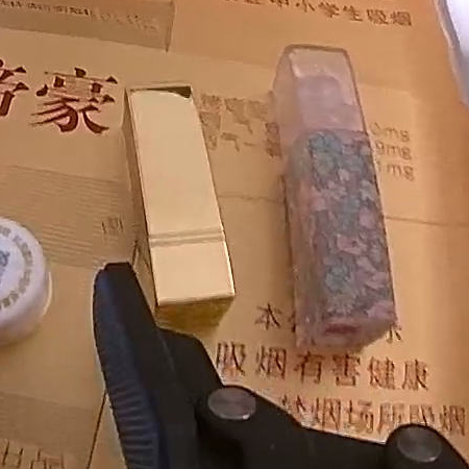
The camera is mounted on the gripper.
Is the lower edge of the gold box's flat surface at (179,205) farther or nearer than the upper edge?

Nearer

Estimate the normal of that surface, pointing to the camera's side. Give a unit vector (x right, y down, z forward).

(0.14, -0.45, -0.88)

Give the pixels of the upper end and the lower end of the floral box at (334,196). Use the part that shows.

(308,42) and (346,352)

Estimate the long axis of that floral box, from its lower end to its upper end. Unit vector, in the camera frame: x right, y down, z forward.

(-0.03, -0.90, 0.43)

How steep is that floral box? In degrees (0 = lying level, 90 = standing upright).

4 deg

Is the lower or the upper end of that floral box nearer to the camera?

The lower end

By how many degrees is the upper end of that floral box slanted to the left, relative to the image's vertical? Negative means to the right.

7

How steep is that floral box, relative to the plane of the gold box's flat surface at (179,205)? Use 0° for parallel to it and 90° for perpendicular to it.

1 deg

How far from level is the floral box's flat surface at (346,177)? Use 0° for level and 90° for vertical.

5 deg

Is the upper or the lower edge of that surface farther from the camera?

The upper edge

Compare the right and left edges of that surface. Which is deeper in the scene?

The right edge

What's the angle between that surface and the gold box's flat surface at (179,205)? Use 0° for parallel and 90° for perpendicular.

1 deg

